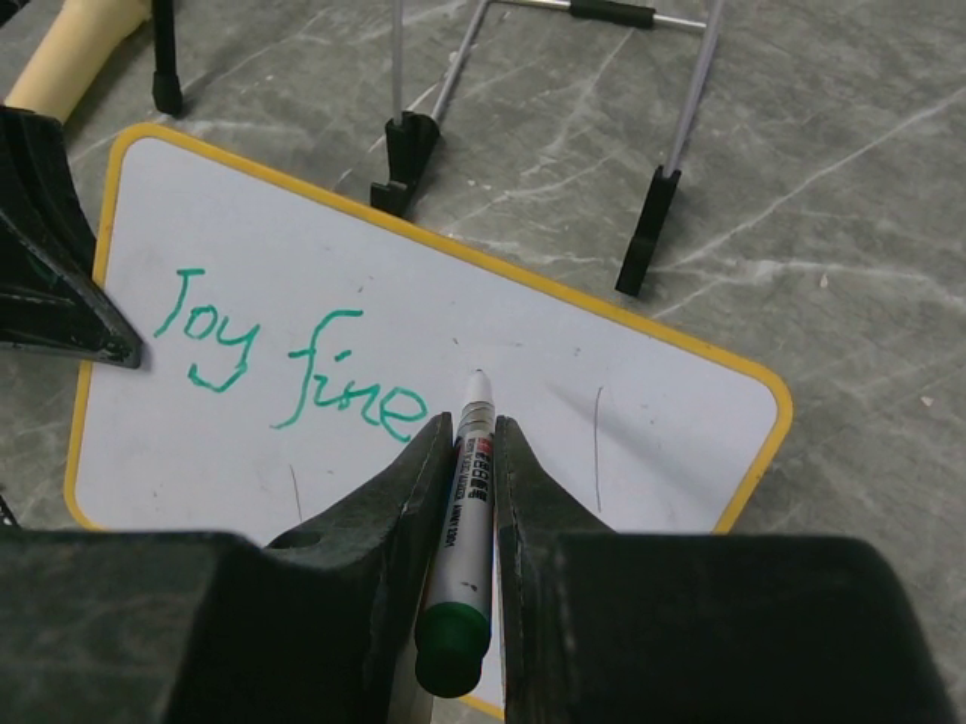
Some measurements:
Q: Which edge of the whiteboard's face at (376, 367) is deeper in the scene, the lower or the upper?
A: The lower edge
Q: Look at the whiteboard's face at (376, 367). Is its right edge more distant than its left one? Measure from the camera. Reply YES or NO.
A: NO
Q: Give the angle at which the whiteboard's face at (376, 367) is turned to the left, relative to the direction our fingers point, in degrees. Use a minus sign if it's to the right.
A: 12
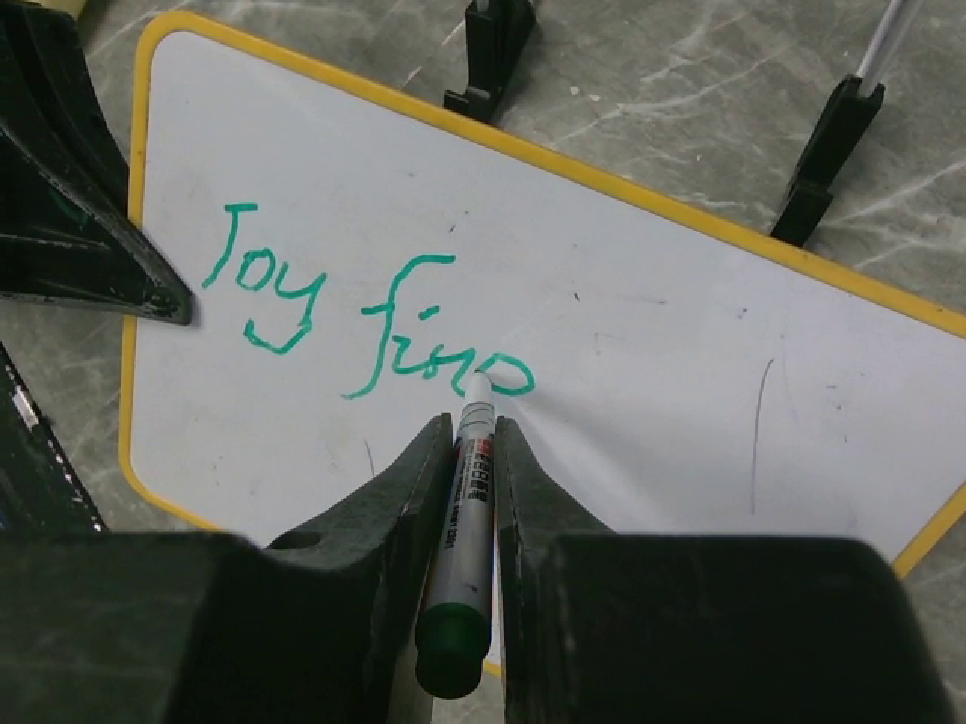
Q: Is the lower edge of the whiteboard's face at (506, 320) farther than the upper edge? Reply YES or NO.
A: YES
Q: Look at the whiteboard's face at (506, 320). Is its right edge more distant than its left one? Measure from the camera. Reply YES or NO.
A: NO
